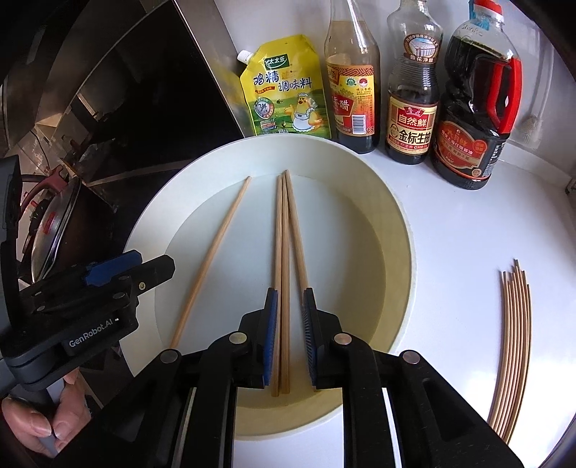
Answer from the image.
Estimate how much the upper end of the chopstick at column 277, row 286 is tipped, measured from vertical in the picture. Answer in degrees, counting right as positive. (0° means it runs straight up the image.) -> 1
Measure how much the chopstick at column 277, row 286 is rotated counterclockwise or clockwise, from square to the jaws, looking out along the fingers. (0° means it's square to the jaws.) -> 0 degrees
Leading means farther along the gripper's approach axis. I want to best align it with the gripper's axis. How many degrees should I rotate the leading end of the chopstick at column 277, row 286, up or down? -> Turn it 48 degrees down
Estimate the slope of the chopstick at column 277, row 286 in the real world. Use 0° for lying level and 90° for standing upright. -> 0 degrees
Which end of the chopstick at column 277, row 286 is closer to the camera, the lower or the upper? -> The lower end
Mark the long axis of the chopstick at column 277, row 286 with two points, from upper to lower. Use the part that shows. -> column 280, row 175 and column 277, row 396
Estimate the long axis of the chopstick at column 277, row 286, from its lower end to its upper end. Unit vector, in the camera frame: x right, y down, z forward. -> [0.00, -0.87, 0.50]
